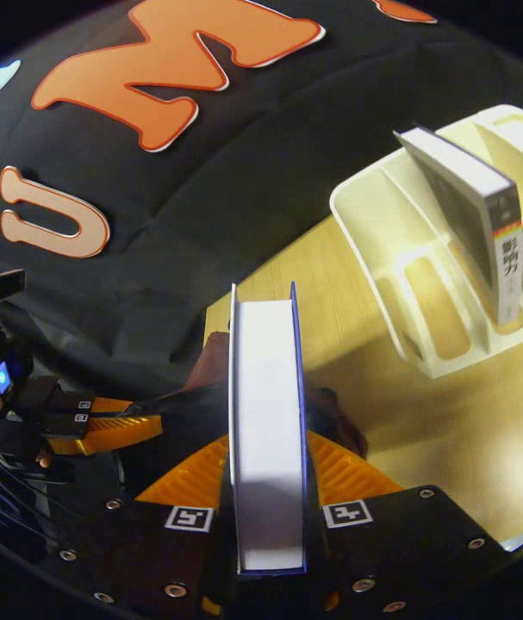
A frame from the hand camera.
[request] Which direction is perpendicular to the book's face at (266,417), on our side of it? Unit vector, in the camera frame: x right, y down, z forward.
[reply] (-0.01, -0.46, -0.89)
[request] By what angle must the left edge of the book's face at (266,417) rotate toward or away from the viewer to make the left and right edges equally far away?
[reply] turn it away from the viewer by 1°
